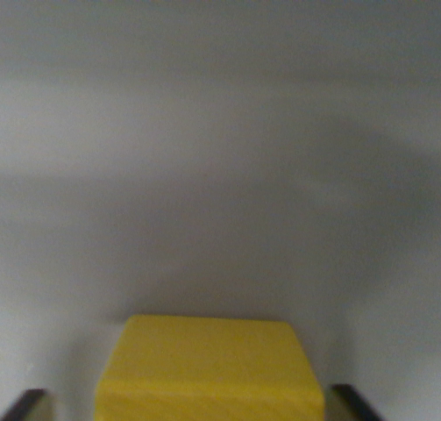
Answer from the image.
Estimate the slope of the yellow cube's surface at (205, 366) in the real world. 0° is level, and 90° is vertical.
89 deg.

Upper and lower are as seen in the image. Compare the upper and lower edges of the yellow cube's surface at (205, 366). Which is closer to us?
Lower.

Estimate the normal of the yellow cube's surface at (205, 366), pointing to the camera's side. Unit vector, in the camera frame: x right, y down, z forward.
[0.05, -0.99, -0.14]

